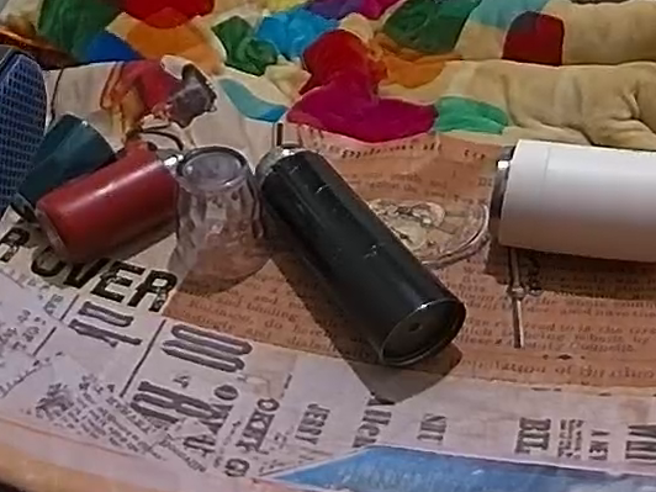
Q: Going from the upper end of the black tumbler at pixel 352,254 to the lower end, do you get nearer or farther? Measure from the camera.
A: nearer
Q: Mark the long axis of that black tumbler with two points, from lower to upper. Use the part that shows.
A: 440,349 and 268,155
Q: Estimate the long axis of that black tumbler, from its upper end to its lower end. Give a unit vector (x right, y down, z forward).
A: [0.48, 0.60, -0.64]
